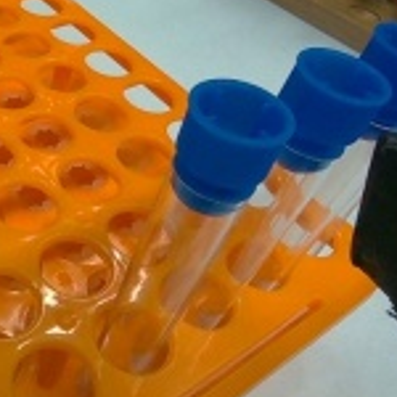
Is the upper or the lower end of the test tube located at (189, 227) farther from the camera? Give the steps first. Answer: Ends: upper (258, 87); lower (120, 368)
Axis, lower to upper (right, down, forward): [0.31, -0.65, -0.70]
Result: The lower end.
